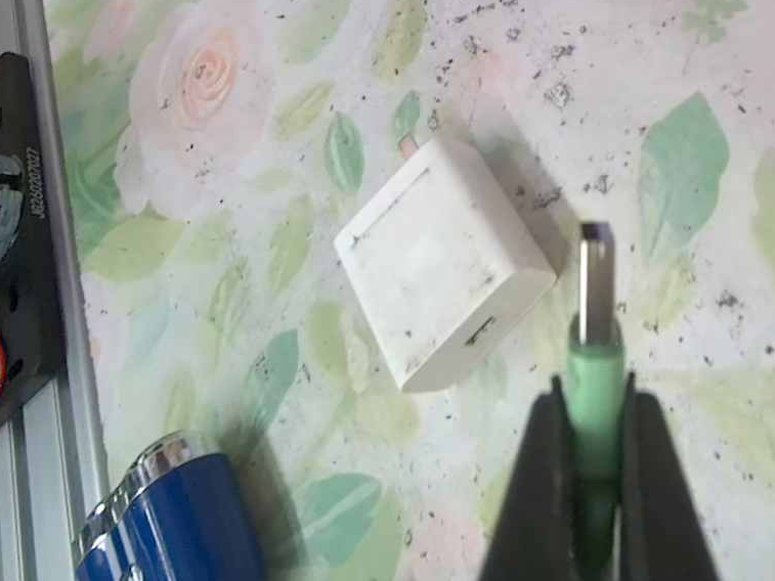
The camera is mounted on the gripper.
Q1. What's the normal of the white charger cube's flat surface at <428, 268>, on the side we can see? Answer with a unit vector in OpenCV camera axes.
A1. (-0.63, -0.07, -0.77)

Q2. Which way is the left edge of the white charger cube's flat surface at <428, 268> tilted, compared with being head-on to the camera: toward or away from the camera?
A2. Away

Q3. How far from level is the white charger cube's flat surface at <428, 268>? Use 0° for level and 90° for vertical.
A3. 1°

